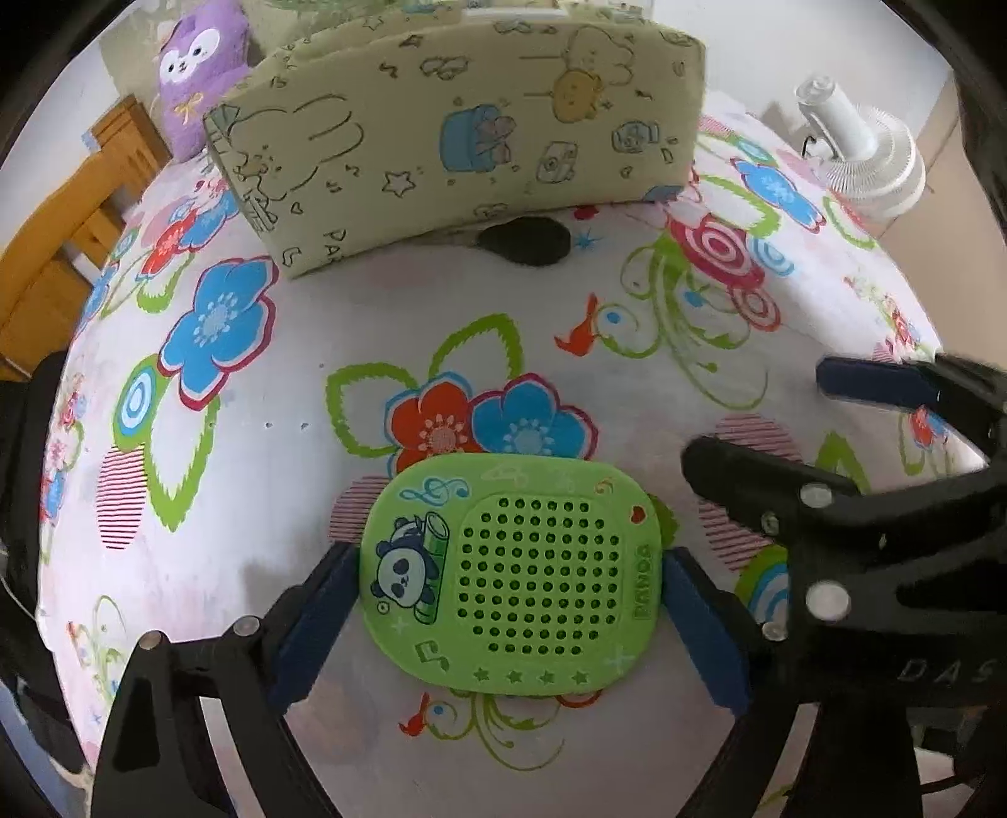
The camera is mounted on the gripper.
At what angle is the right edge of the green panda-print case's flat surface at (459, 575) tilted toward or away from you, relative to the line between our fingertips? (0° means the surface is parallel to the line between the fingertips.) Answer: 1° toward
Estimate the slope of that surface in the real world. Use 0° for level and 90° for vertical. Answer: 0°
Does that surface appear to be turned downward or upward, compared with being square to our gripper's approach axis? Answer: up
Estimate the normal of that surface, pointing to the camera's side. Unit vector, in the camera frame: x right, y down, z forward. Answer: (-0.01, -0.39, -0.92)
